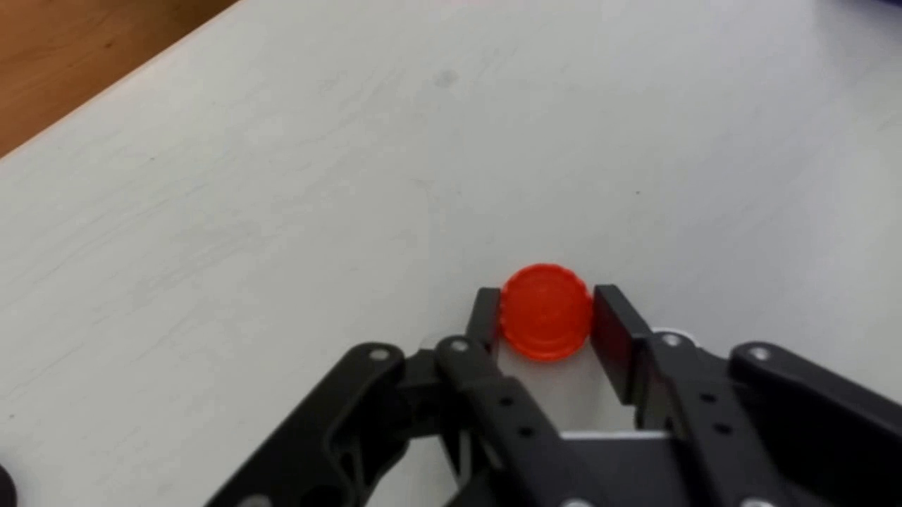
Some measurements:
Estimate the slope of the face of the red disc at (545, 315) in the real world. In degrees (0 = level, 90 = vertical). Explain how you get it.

Normal (right, down, forward): [0.04, -0.12, -0.99]
Up: [0.05, -0.10, -0.99]
Result: 1°

